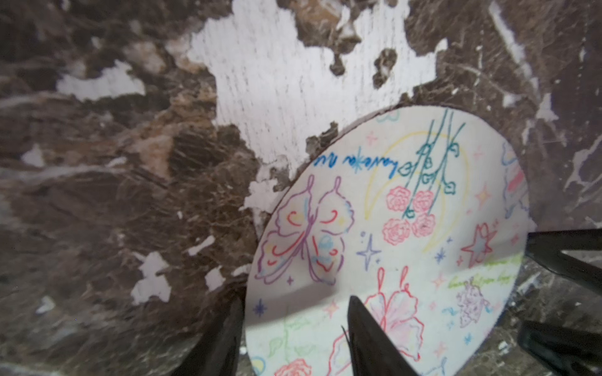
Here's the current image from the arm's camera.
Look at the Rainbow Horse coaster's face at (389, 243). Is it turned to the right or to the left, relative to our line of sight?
Right.
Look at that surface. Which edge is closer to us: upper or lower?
Upper.
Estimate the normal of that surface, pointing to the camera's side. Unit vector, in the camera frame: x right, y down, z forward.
x=0.26, y=0.27, z=-0.93
